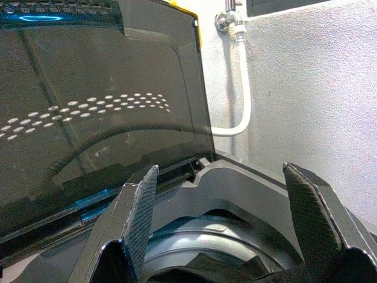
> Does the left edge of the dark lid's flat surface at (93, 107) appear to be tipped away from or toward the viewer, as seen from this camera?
Toward.
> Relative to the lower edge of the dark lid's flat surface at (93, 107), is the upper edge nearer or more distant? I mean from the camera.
Nearer.
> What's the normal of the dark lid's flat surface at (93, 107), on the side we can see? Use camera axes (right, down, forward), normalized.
x=0.60, y=0.25, z=-0.76
